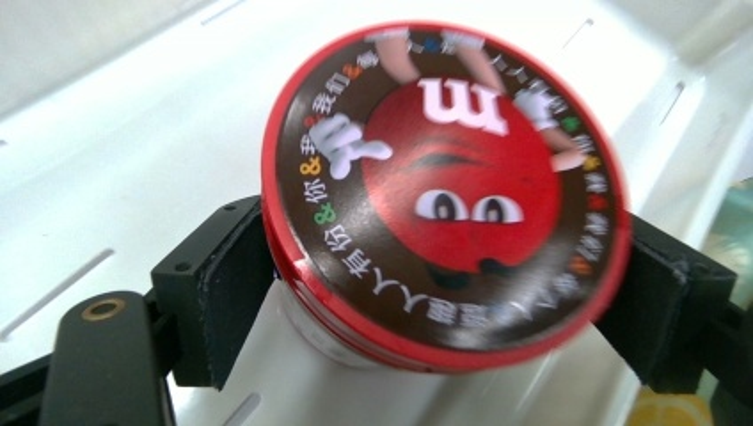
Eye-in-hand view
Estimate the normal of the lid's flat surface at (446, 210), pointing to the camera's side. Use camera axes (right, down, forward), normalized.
(0.13, -0.34, -0.93)
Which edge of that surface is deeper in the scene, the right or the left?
right
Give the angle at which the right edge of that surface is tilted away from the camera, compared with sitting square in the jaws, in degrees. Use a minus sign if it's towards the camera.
7
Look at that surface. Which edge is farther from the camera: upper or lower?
upper
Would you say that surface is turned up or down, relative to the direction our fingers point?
up
